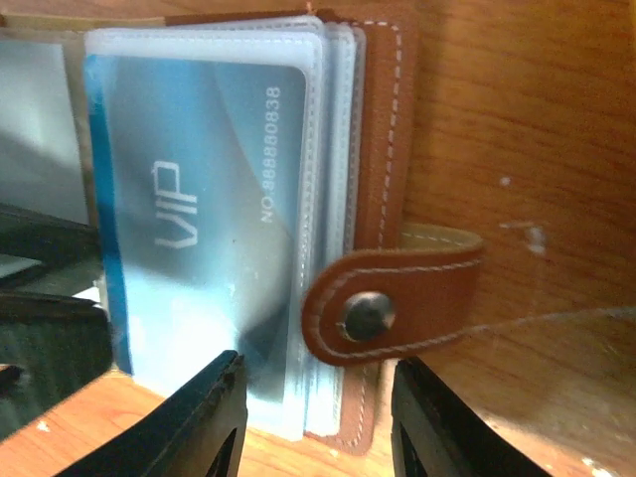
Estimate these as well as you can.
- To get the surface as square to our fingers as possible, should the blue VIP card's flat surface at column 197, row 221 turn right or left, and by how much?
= Turn it 18 degrees right.
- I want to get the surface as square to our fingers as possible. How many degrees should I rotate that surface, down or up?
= Turn it 11 degrees down.
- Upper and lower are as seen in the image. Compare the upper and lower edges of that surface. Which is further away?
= The lower edge.
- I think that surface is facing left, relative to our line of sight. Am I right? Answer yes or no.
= Yes.
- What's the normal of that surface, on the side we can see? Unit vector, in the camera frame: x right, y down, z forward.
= [-0.33, 0.28, -0.90]
